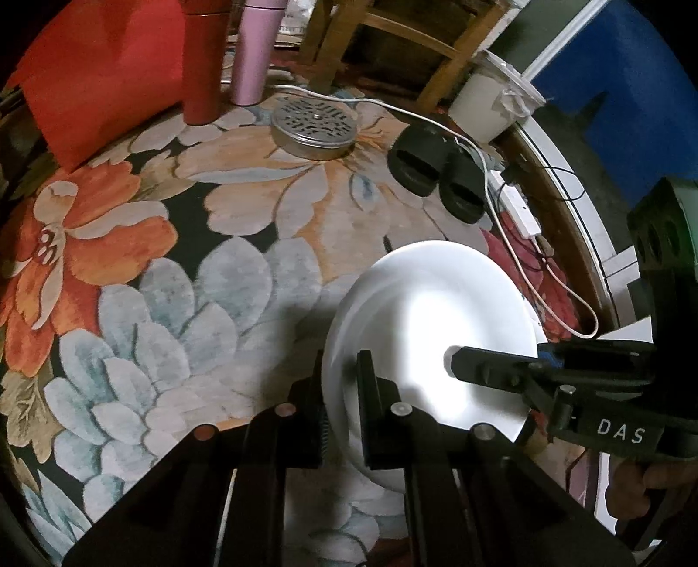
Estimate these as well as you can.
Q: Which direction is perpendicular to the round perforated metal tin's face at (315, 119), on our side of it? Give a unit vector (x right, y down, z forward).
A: x=0.34, y=-0.40, z=-0.85
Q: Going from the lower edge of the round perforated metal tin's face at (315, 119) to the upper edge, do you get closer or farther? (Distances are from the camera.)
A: Farther.
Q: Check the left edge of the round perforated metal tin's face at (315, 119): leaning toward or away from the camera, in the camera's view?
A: Toward the camera.
